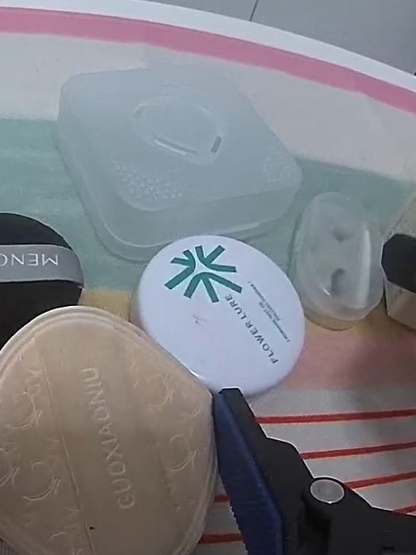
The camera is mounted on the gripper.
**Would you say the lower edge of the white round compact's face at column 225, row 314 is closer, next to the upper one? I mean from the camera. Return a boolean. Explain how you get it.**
Normal (right, down, forward): [0.34, -0.52, -0.79]
Result: True

